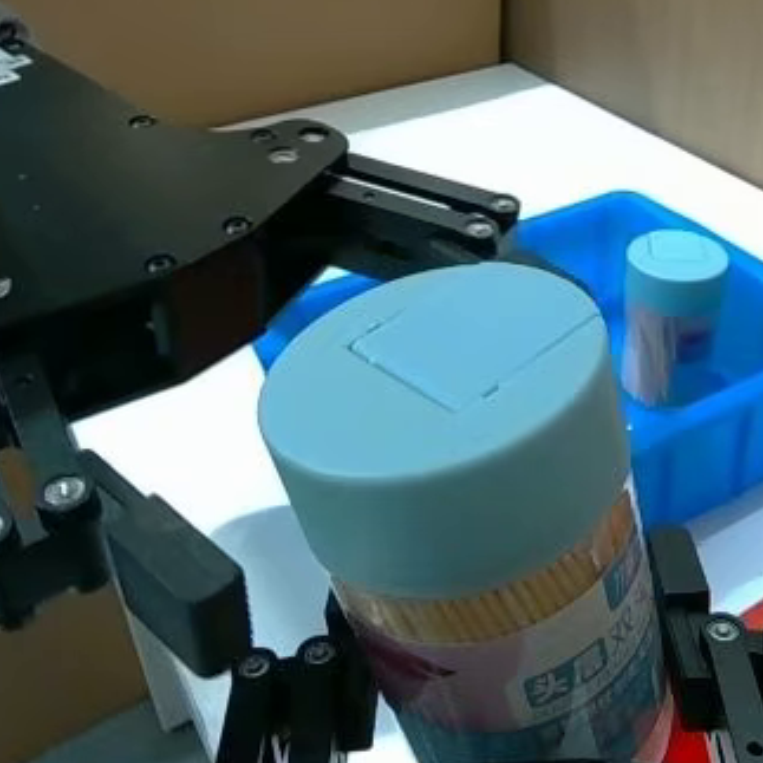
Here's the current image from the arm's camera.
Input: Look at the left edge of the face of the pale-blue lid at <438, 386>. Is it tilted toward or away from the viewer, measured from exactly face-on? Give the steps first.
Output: Normal (right, down, forward): [-0.23, -0.76, -0.60]
Result: Away
